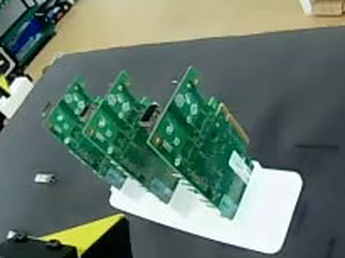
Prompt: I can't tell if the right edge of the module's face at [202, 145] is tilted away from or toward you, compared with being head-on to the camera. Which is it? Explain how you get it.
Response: Normal (right, down, forward): [0.72, 0.09, -0.69]
Result: away

